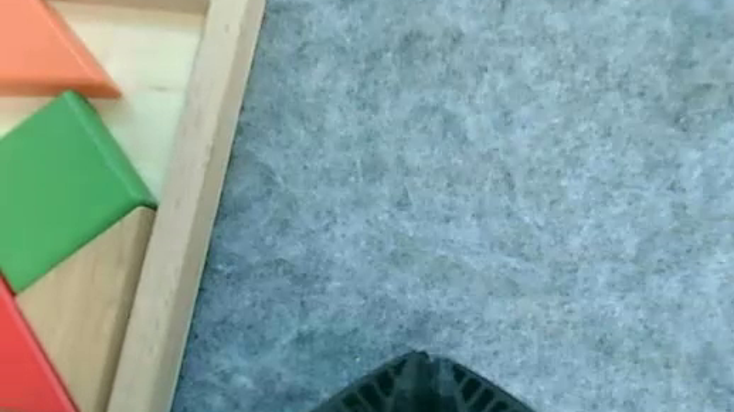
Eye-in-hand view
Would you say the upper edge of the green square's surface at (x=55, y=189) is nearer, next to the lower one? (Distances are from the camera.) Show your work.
Normal (right, down, forward): (-0.19, -0.26, -0.95)
Result: No.

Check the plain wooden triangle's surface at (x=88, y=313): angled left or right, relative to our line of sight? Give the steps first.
Normal (right, down, forward): (-0.18, -0.24, -0.95)
Result: Left.

